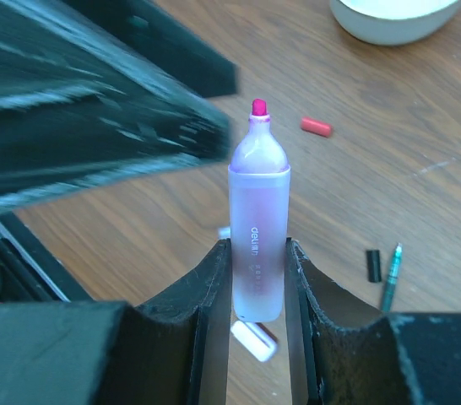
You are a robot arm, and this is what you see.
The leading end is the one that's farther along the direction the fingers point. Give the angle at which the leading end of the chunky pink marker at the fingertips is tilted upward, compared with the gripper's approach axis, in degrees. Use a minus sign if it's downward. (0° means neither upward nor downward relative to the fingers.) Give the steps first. Ends: upper (x=262, y=99); lower (x=257, y=322)
Axis, lower to upper (right, down, forward): [-0.02, -0.90, -0.43]
Fingers: [0.06, -0.76, 0.65]
Result: 66
